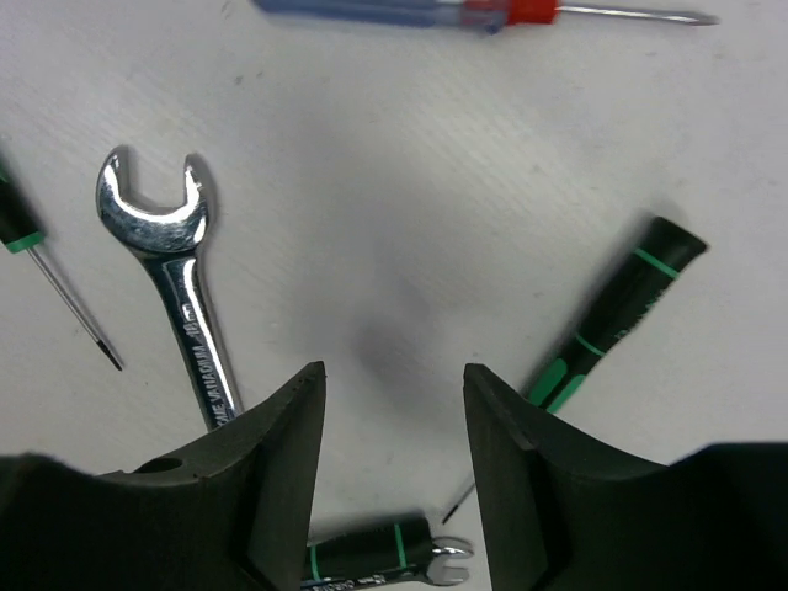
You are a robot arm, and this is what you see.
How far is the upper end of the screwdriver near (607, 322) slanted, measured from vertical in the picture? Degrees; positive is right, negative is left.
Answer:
40
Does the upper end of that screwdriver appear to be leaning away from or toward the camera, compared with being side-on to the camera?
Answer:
toward the camera
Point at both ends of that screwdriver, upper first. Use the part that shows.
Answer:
(684, 229) and (536, 406)
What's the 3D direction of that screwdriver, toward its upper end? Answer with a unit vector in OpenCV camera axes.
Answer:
[0.51, -0.79, -0.33]
